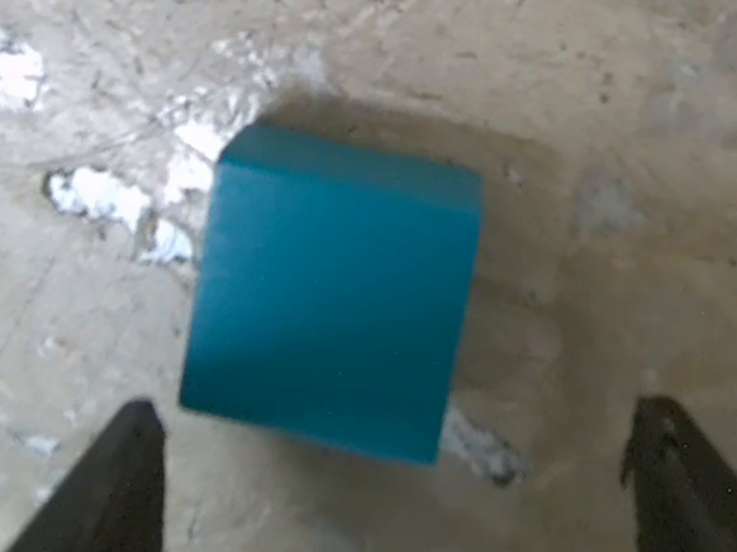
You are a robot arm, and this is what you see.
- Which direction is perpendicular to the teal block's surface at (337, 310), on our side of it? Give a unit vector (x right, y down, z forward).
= (-0.08, 0.38, -0.92)
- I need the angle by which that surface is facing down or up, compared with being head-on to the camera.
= Down by 24°.
